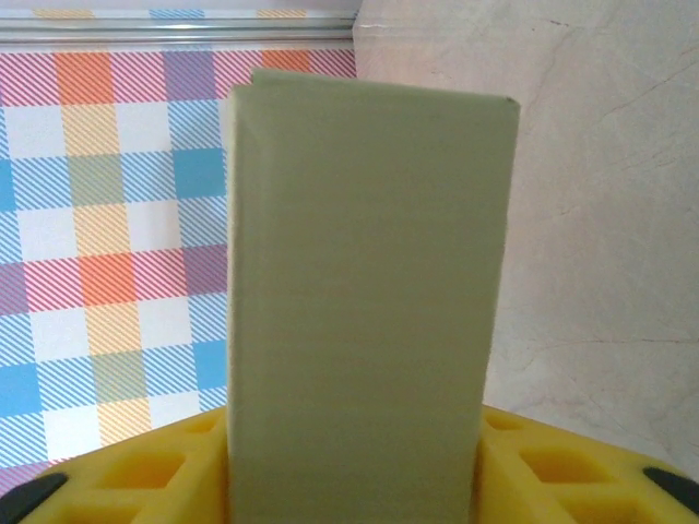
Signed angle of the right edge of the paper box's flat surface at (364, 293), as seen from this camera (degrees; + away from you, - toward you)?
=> 5
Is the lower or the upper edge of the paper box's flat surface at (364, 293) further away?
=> Lower
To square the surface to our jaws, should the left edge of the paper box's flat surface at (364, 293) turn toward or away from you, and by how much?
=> Turn it away from me by 3 deg
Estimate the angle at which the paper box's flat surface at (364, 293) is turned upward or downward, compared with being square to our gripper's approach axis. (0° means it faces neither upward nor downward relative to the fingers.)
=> Up by 16 deg
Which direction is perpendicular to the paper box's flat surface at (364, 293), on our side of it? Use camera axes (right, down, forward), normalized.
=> [0.06, 0.18, -0.98]
